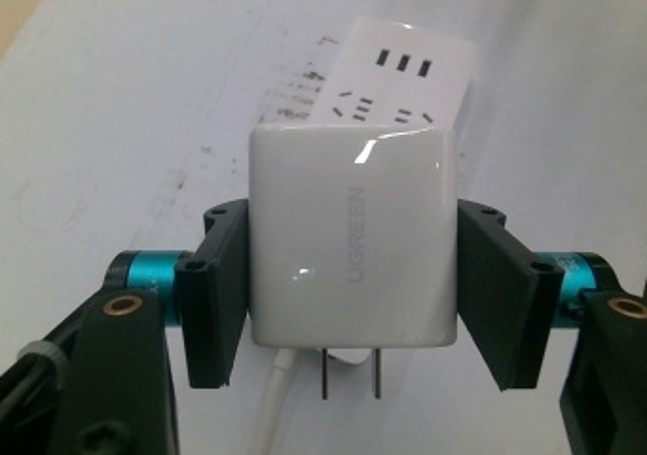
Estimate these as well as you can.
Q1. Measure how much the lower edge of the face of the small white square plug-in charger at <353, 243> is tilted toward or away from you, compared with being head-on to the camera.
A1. 4° away from me

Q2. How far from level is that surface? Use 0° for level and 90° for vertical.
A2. 21°

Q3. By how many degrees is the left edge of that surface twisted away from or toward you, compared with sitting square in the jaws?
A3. 1° toward me

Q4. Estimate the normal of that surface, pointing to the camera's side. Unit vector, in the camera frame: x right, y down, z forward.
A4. x=0.04, y=0.03, z=-1.00

